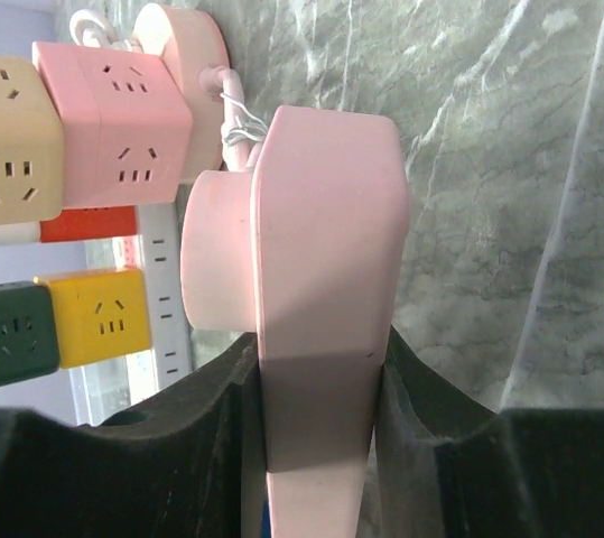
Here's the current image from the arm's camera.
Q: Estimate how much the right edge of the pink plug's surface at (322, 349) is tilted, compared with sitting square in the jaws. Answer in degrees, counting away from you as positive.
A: 1
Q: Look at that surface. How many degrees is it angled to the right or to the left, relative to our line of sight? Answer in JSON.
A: {"direction": "left", "degrees": 2}
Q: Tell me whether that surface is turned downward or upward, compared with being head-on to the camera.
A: Down.
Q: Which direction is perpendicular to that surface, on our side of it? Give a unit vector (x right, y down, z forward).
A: x=-0.06, y=0.58, z=-0.81
